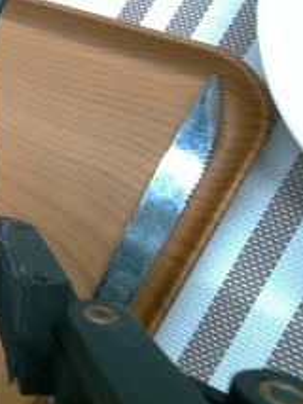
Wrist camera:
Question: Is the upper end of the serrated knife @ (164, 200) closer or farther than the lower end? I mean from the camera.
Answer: Farther.

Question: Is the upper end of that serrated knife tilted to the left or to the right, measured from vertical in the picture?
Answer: To the right.

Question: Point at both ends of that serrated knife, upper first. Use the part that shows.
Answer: (225, 81) and (110, 303)

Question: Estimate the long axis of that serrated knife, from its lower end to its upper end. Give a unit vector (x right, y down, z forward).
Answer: x=0.39, y=-0.86, z=0.33

